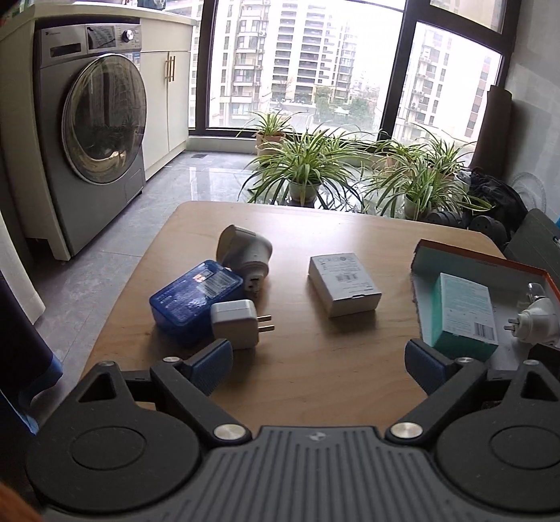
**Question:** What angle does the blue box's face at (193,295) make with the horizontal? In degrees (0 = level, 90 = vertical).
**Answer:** 0°

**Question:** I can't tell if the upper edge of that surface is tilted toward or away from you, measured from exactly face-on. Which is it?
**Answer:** away

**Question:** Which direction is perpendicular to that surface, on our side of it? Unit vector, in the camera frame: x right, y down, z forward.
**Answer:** (0.05, -0.79, -0.61)

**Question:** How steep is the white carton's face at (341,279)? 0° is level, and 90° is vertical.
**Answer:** 1°

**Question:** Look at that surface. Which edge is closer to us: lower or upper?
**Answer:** lower

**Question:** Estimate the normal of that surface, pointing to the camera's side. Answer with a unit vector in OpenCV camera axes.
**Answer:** (0.07, -0.79, -0.61)

